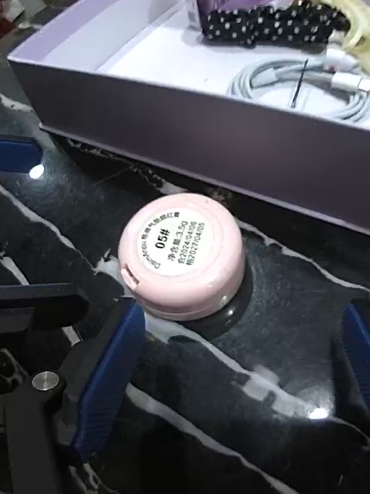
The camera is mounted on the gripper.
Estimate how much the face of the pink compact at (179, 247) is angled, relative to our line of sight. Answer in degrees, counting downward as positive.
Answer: -29
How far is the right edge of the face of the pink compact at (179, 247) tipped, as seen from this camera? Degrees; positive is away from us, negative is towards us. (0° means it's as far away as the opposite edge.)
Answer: -14
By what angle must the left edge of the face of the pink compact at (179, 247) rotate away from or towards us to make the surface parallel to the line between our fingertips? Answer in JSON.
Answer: {"turn": "towards", "degrees": 4}
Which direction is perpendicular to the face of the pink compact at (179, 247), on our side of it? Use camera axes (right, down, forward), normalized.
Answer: x=-0.20, y=-0.47, z=-0.86
